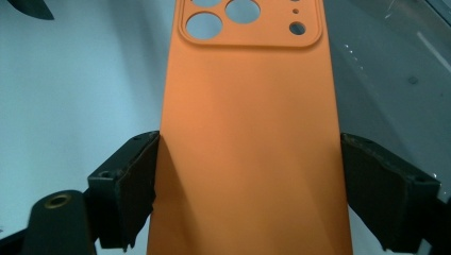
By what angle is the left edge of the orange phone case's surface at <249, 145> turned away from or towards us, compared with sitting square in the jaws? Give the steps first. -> Normal (right, down, forward): [-0.02, -0.26, -0.97]
Line between the fingertips: [1.00, 0.01, 0.01]
Result: 2 degrees away
